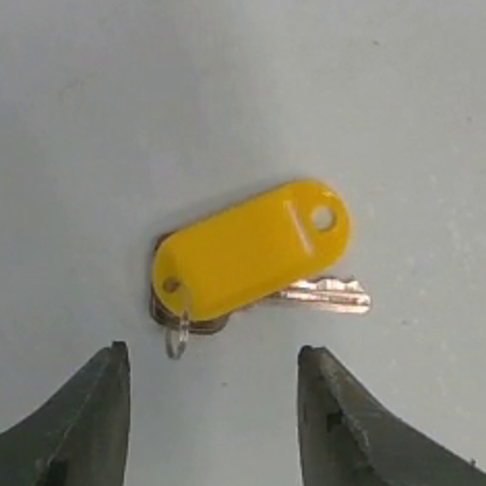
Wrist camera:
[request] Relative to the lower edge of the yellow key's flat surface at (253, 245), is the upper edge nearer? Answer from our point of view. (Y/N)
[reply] N
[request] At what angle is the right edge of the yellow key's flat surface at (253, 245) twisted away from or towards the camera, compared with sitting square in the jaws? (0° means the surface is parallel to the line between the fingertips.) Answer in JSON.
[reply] {"direction": "away", "degrees": 4}
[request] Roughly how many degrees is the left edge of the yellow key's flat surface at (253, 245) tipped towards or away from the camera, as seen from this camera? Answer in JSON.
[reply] {"direction": "towards", "degrees": 6}
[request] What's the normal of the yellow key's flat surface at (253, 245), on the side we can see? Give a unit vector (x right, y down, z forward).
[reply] (0.10, -0.19, -0.98)
